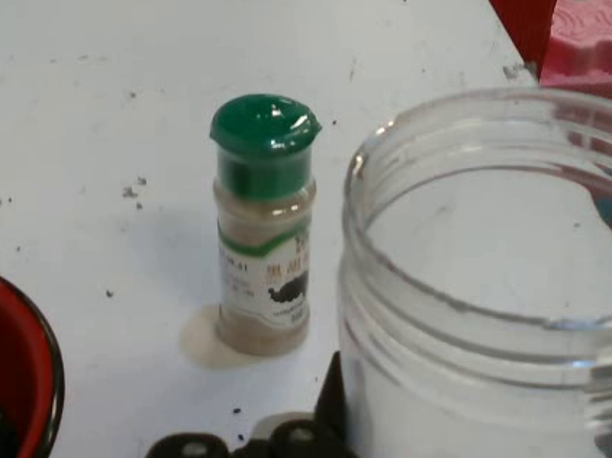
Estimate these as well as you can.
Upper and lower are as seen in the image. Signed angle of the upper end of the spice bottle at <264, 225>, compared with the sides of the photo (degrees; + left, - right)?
0

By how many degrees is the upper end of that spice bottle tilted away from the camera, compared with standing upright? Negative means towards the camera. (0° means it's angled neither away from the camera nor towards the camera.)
1

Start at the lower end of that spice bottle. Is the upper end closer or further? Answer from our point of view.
closer

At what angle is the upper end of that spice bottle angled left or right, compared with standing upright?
right by 2 degrees

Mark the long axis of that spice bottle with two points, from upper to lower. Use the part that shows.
<264, 95> and <263, 354>

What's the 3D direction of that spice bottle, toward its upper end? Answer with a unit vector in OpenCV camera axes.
(0.03, -0.78, -0.63)

